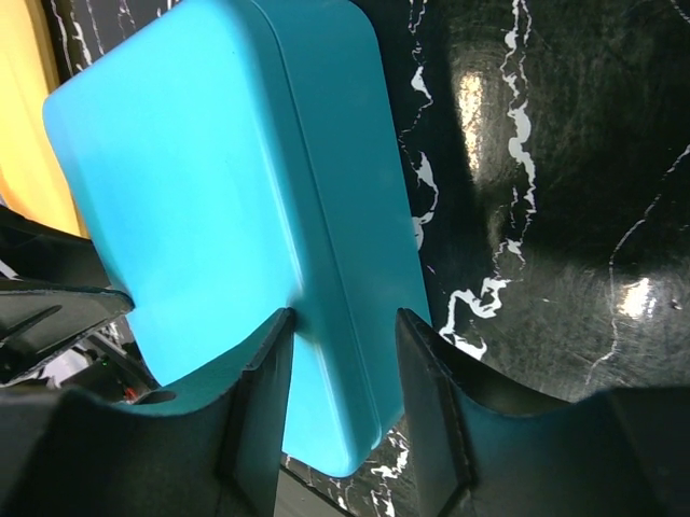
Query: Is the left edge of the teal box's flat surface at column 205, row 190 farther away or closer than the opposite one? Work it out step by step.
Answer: Normal (right, down, forward): [-0.61, 0.37, -0.70]
Result: Farther away.
